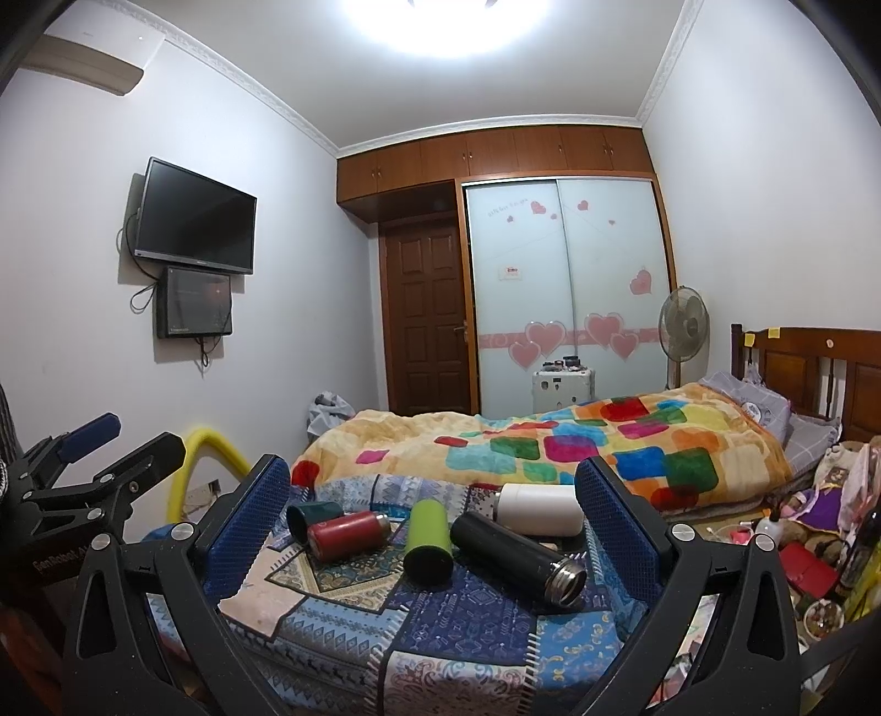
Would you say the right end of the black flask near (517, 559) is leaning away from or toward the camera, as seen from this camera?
toward the camera
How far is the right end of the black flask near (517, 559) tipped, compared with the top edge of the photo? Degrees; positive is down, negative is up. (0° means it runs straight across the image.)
29
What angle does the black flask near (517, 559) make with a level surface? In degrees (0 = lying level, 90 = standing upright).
1 deg
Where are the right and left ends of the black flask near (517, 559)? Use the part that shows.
(582, 592) and (453, 522)
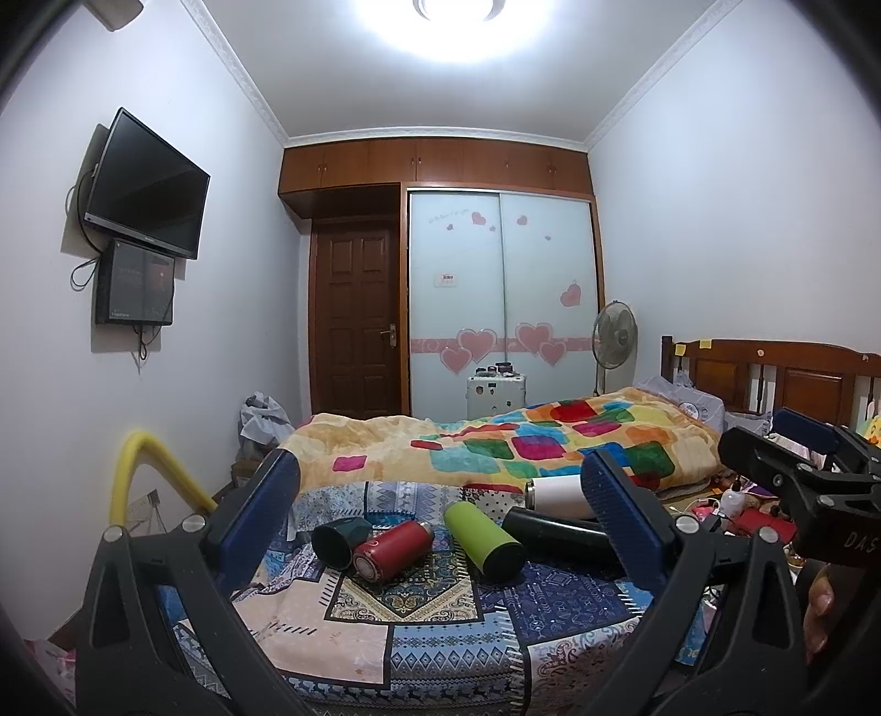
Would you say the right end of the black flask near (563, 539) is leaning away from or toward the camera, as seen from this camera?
toward the camera
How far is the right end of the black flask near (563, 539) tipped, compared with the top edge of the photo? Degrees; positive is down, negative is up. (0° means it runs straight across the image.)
18
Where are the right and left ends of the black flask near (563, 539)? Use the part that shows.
(623, 556) and (504, 518)
